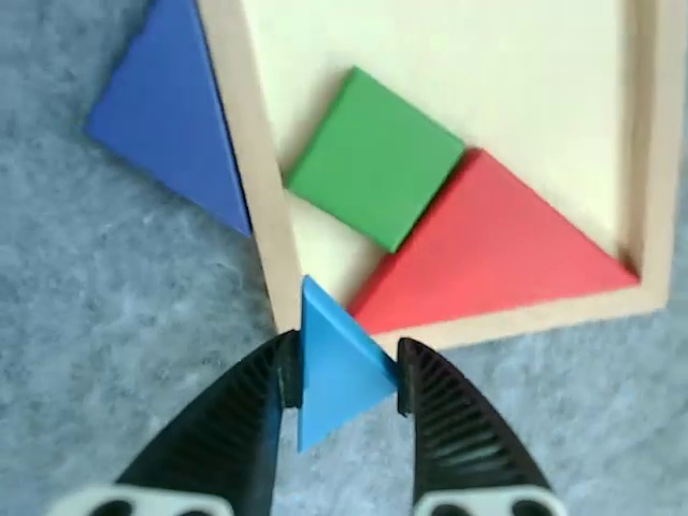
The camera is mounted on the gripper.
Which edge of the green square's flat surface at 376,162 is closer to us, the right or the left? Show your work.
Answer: Normal (right, down, forward): (0.13, 0.31, -0.94)
Result: The left edge
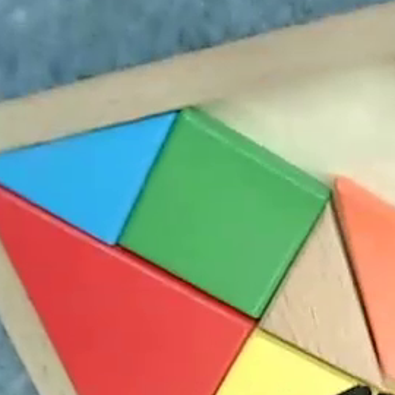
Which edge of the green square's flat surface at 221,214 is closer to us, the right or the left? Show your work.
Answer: Normal (right, down, forward): (-0.31, 0.23, -0.92)
Result: The right edge
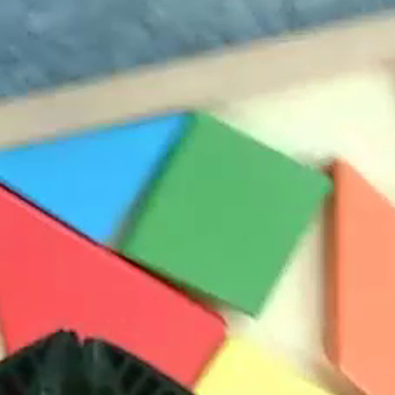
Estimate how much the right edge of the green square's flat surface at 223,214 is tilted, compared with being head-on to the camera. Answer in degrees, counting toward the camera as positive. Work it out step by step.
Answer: Normal (right, down, forward): (0.15, 0.07, -0.99)
Result: -11
